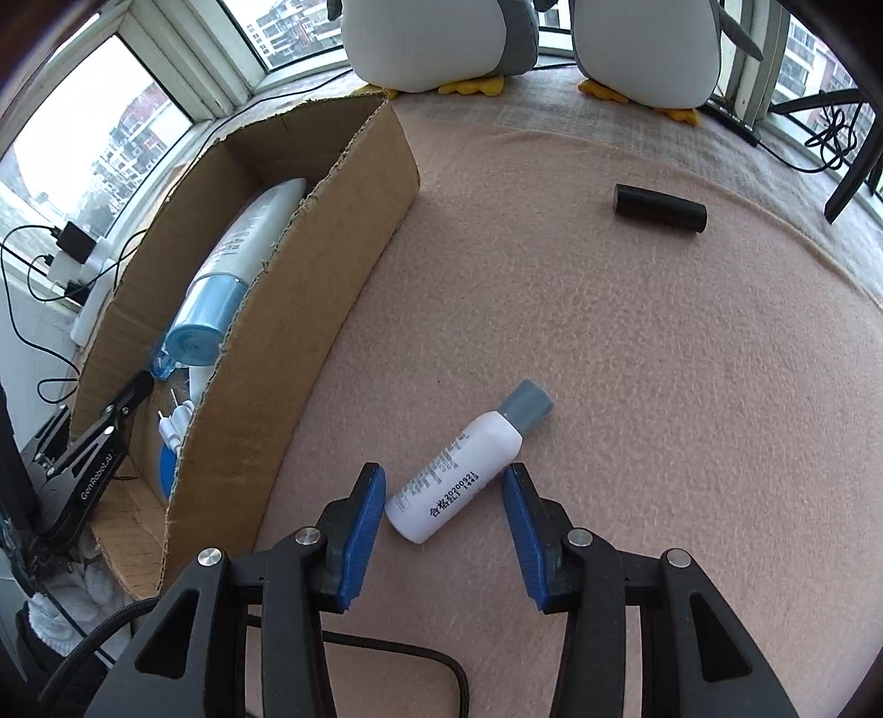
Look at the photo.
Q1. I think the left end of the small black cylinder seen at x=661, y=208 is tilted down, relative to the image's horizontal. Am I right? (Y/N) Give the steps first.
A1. Ends: left x=614, y=199; right x=706, y=220
Result: N

